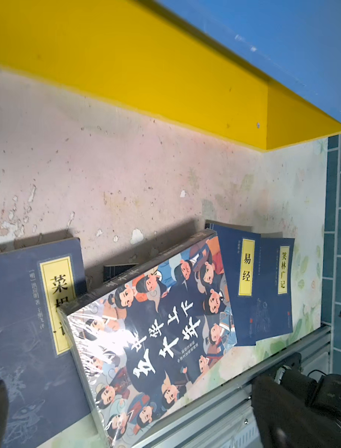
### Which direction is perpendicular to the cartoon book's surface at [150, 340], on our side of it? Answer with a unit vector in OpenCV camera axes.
x=0.69, y=-0.04, z=-0.73

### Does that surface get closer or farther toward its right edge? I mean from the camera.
farther

